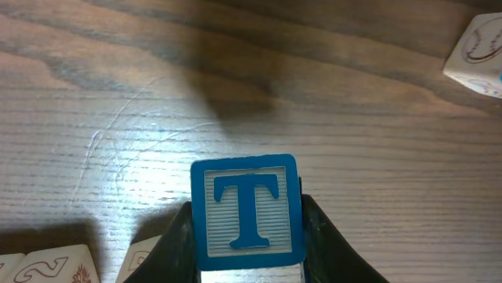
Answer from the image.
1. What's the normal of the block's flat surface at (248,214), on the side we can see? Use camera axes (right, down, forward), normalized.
[0.03, -0.17, -0.99]
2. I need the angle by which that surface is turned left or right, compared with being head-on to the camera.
1 degree right
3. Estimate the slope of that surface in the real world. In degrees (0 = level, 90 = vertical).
30 degrees
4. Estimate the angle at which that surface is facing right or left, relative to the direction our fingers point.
0 degrees
